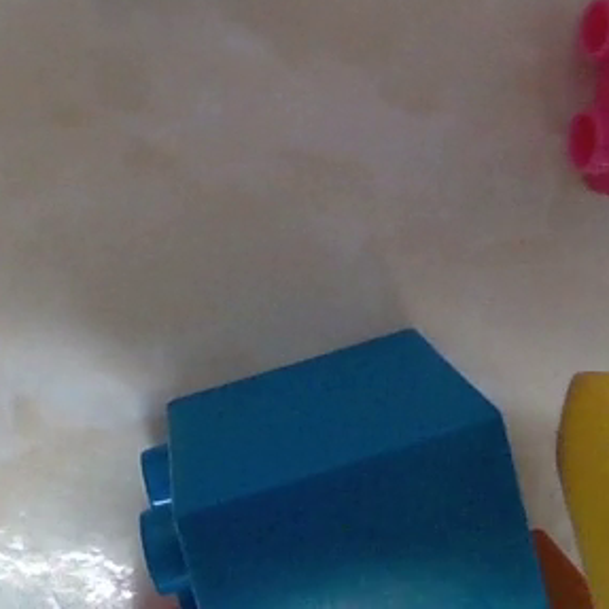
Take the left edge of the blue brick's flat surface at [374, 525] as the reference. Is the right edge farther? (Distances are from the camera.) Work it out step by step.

Normal (right, down, forward): (0.16, 0.26, -0.95)
Result: yep

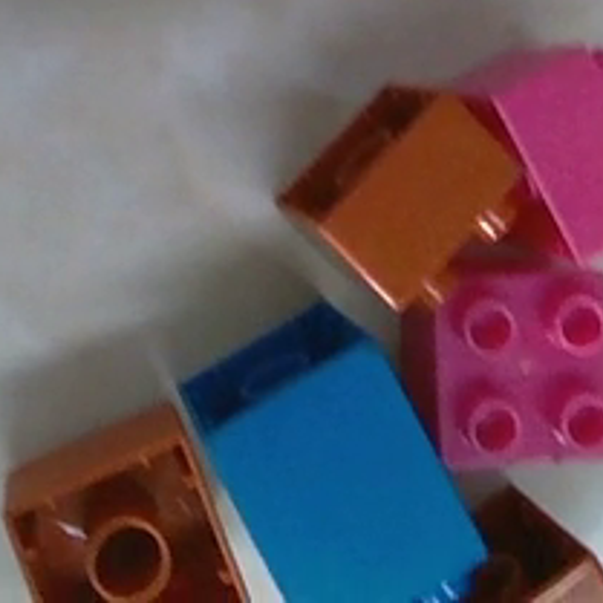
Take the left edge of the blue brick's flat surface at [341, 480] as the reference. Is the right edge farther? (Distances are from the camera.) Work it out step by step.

Normal (right, down, forward): (0.23, 0.17, -0.96)
Result: yep

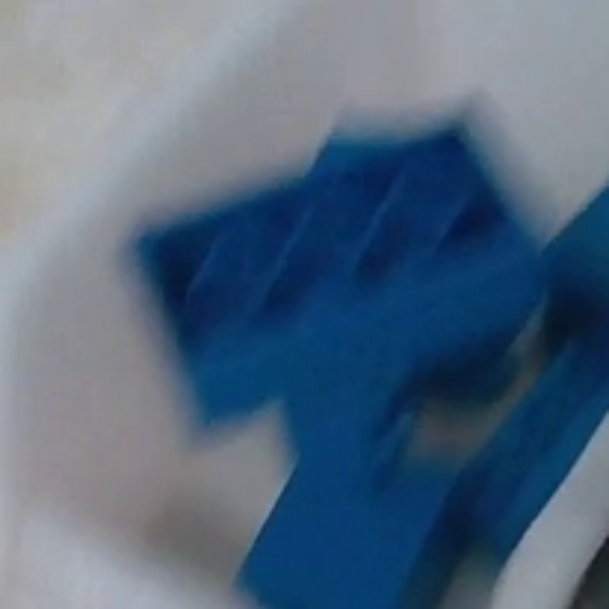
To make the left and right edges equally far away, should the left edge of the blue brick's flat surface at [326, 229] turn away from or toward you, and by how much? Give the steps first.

Normal (right, down, forward): (-0.11, -0.61, -0.78)
Result: turn it 7 degrees toward me

